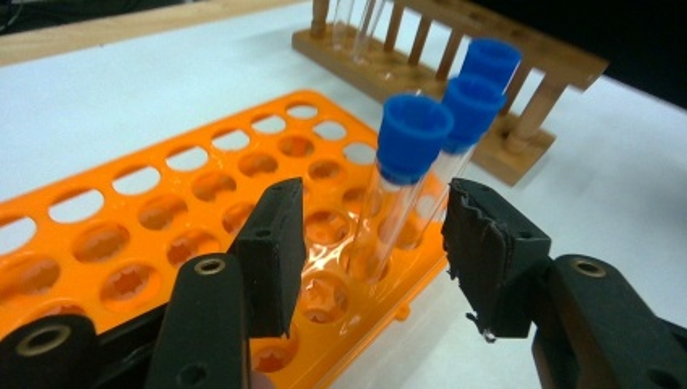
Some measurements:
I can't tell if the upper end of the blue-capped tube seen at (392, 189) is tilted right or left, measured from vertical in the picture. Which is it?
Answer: right
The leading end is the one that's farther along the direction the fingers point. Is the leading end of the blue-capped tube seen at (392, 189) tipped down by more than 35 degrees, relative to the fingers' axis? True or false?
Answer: true
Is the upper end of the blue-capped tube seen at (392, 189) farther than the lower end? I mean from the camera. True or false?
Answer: false
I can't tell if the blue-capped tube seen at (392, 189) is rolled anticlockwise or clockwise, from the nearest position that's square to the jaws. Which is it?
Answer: clockwise
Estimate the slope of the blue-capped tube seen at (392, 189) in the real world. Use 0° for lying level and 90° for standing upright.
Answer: 87 degrees
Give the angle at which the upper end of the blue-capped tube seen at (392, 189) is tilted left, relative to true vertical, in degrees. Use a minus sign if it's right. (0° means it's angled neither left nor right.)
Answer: 0
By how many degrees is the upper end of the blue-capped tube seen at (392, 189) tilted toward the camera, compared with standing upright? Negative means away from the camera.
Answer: 3
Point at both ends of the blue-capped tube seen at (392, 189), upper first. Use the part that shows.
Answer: (425, 97) and (360, 279)
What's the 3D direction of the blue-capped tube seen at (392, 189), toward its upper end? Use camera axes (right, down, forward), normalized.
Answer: [0.12, -0.63, -0.76]
